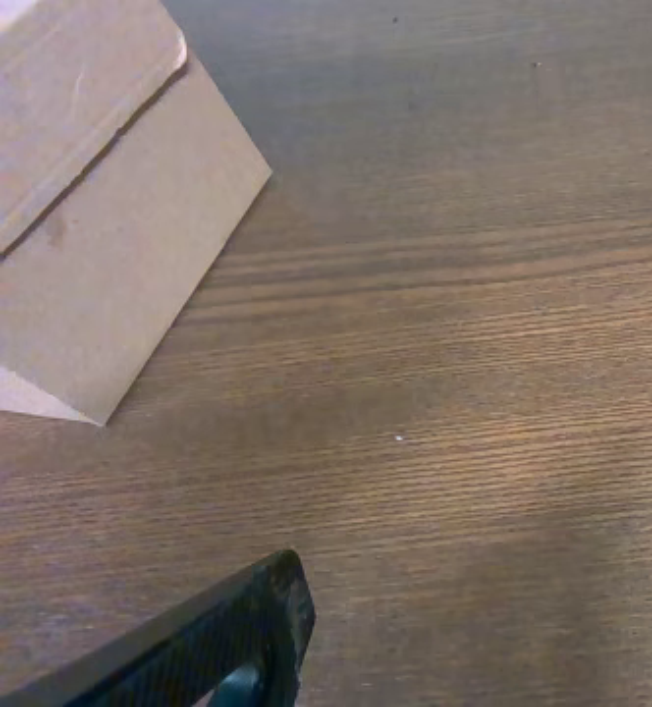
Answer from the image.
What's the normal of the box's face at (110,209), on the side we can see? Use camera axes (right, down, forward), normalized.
(0.85, 0.13, -0.51)
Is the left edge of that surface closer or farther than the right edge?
Closer.
